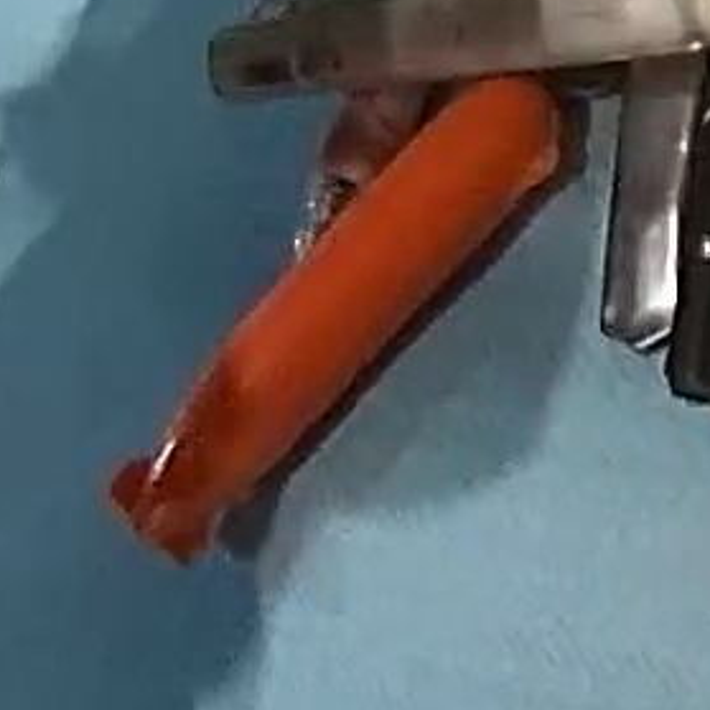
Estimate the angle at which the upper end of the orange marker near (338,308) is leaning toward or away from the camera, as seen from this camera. toward the camera by 5 deg
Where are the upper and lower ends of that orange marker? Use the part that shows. (546,86) and (146,540)
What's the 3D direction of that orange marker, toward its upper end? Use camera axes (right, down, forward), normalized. (0.69, -0.72, -0.09)
